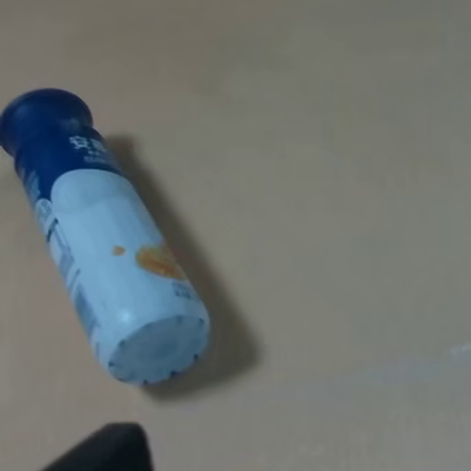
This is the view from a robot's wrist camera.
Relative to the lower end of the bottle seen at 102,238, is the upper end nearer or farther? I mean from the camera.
Farther

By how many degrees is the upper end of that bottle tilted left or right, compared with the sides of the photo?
Left by 26 degrees

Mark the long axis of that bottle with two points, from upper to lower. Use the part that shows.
29,92 and 170,376

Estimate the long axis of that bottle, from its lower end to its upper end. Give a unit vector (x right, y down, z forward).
(-0.40, -0.67, 0.62)

